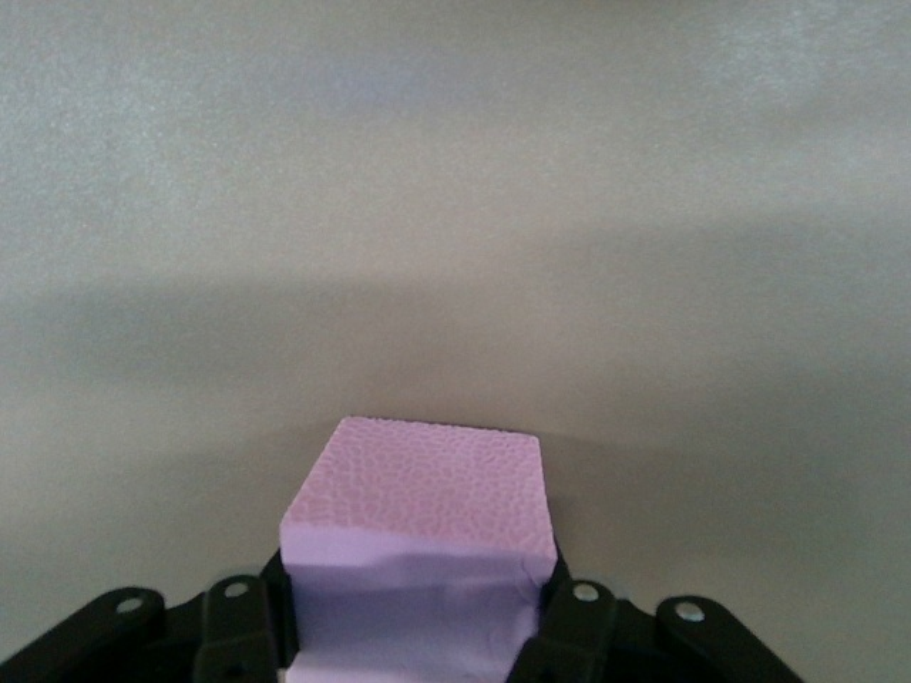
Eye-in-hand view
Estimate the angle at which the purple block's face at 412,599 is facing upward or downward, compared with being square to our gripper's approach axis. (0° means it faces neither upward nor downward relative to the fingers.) 10 deg down
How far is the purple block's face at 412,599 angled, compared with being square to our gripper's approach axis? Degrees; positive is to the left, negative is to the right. 3
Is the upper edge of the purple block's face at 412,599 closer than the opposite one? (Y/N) Y
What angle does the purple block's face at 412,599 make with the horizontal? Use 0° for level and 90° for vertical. 3 deg
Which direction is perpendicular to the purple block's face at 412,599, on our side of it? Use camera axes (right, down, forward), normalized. [-0.06, 0.25, -0.97]
